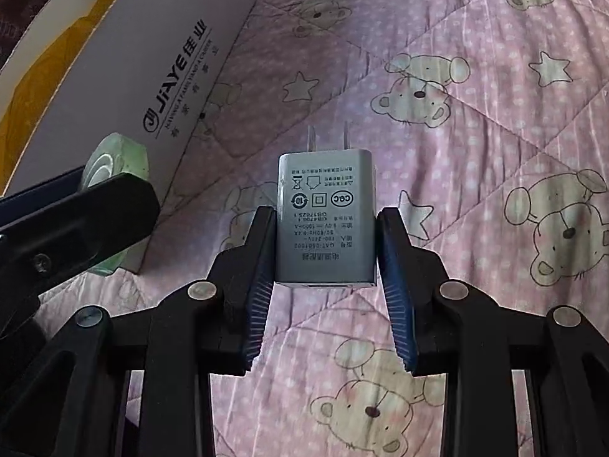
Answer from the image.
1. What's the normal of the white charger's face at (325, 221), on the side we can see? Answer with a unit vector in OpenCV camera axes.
(-0.28, -0.18, -0.94)
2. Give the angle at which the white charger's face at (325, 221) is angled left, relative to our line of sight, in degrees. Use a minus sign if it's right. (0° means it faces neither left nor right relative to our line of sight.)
14
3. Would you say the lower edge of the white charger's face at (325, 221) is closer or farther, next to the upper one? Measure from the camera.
Closer
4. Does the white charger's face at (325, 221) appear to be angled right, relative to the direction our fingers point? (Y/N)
N
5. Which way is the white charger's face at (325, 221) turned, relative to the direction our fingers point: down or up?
Up
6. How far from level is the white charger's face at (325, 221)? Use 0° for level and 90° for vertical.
11 degrees
